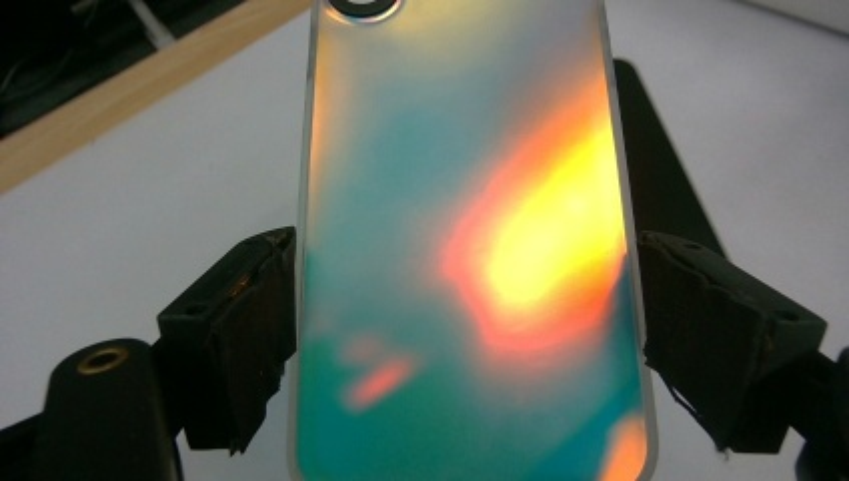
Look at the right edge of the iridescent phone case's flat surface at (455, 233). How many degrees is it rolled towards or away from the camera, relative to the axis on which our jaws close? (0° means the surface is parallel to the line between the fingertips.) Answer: 1° away from the camera
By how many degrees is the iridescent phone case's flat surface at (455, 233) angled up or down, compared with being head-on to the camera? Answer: 13° up
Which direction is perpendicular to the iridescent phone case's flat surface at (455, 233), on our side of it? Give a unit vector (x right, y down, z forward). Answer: x=0.02, y=-0.21, z=-0.98
